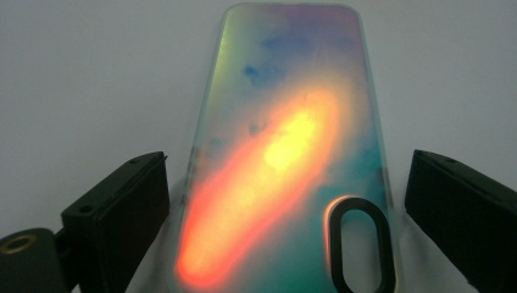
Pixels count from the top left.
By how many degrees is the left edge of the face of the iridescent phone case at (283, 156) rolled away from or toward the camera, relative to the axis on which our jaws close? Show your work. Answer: Normal (right, down, forward): [-0.01, -0.46, -0.89]
Line between the fingertips: [1.00, 0.00, 0.00]
Result: away from the camera by 1 deg
